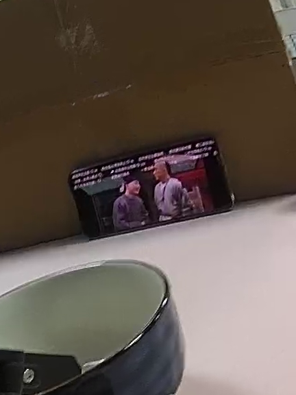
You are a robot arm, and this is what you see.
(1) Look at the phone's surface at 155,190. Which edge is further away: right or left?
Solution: the left edge
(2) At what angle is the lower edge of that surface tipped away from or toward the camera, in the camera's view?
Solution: 0°
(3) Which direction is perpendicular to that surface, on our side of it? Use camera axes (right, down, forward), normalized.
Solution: x=-0.16, y=0.01, z=-0.99
